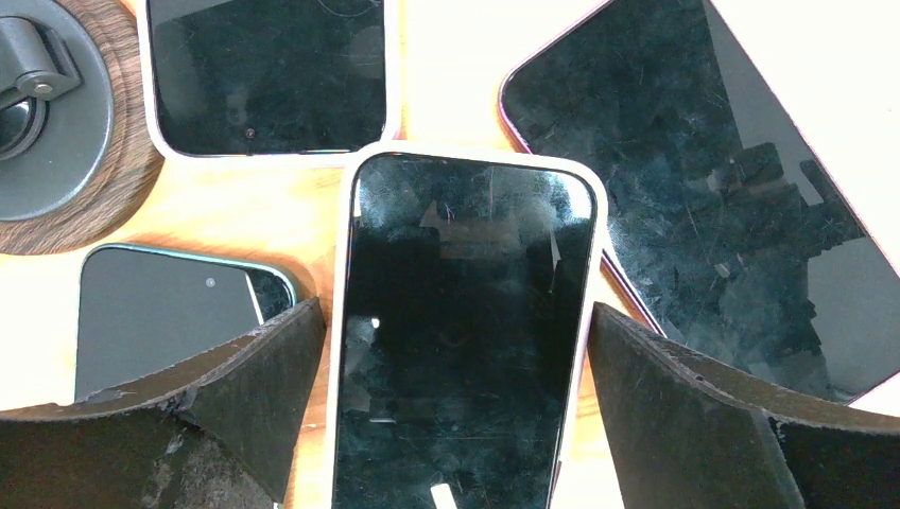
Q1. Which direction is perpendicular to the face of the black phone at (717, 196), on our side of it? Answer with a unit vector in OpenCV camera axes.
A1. [-0.04, 0.06, -1.00]

